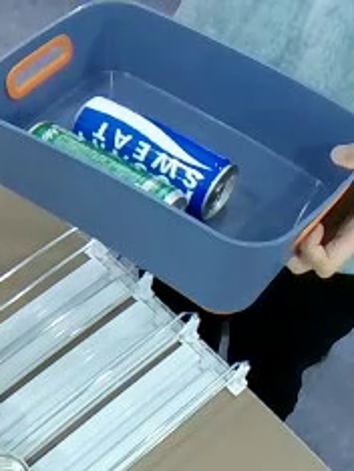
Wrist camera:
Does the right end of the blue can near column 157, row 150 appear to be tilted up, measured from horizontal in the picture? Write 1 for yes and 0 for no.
0
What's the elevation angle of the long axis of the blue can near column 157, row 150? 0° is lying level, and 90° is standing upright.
1°.
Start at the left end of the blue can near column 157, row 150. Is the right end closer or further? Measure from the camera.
Closer.
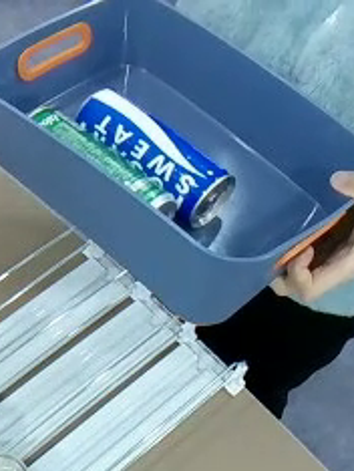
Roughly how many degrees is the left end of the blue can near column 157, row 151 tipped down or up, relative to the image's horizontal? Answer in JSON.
{"direction": "up", "degrees": 39}
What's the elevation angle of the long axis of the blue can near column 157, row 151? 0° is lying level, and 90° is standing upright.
2°.
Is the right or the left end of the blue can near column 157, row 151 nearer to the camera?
The right end.
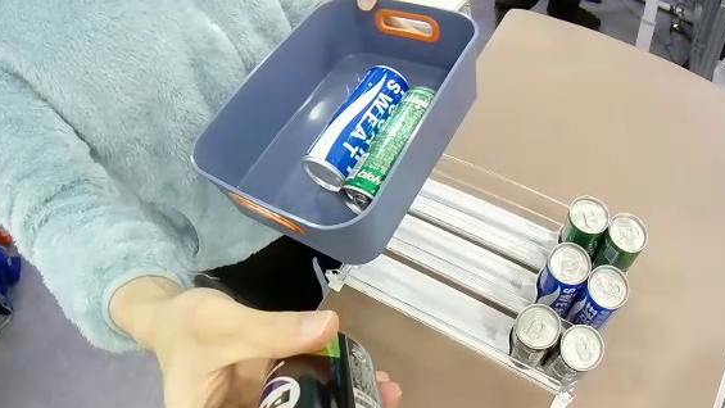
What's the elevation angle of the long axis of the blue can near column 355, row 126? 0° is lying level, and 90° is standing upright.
0°.
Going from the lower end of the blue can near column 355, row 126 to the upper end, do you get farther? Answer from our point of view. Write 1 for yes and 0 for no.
1
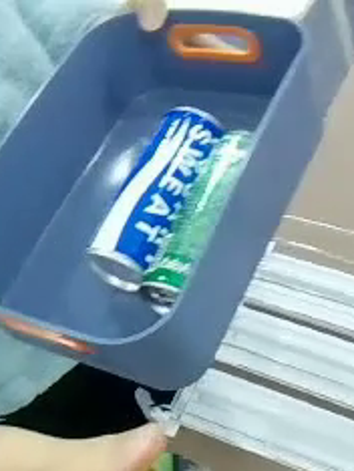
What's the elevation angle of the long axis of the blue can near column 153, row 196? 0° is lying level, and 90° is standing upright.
0°.
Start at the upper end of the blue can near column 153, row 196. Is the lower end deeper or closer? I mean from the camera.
Closer.
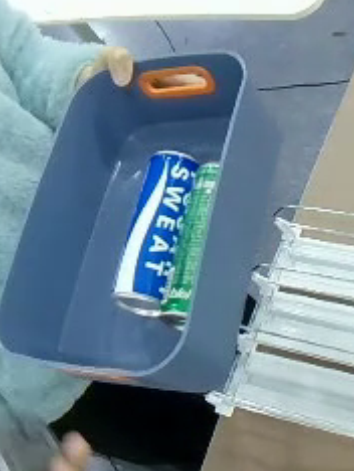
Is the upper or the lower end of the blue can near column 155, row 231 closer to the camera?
The lower end.
